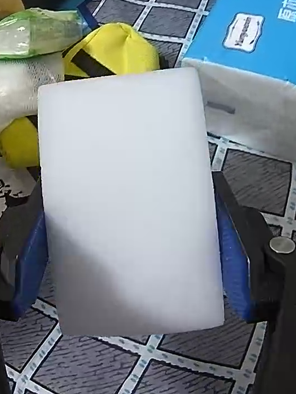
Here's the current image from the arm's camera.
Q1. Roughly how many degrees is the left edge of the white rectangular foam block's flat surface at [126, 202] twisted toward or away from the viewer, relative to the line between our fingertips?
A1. Away by 5°

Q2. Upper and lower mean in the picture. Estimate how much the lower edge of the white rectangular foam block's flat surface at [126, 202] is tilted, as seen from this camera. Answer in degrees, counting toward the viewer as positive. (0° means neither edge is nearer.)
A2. 0

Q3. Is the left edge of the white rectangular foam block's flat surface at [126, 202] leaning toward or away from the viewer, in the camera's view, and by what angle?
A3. Away by 6°

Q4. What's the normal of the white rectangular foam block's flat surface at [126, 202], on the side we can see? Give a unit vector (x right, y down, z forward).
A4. (-0.04, -0.01, -1.00)

